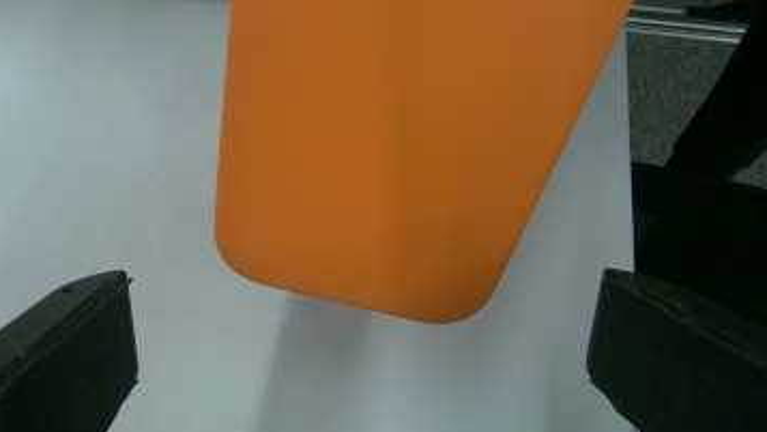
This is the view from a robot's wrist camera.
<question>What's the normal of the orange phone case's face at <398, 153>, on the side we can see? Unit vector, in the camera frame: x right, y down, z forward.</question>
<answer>(-0.01, 0.42, -0.91)</answer>
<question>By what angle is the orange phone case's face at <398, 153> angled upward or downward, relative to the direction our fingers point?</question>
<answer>down by 12 deg</answer>
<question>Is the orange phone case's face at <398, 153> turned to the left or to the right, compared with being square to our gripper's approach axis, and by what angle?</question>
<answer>left by 8 deg</answer>
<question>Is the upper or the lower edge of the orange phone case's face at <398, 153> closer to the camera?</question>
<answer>upper</answer>
